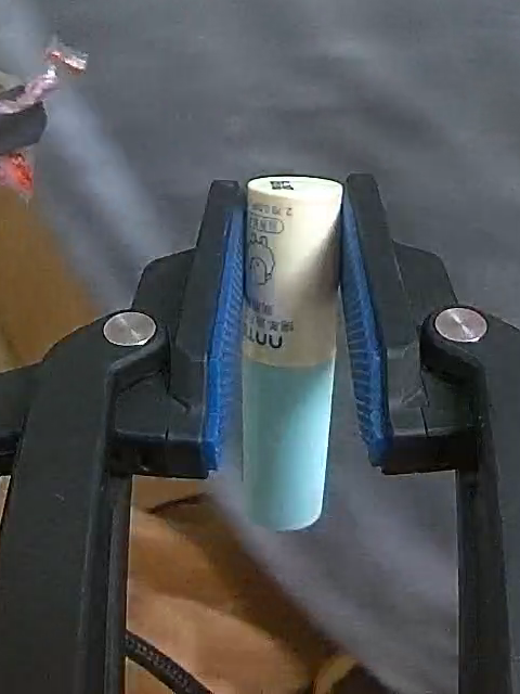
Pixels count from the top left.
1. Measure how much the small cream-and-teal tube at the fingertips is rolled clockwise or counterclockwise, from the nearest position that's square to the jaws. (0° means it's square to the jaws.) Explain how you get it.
Ends: upper <292, 176>; lower <286, 532>
Axis, lower to upper (right, down, forward): x=0.00, y=-0.84, z=-0.54
Fingers: x=0.03, y=-0.67, z=0.74
Result: 0°
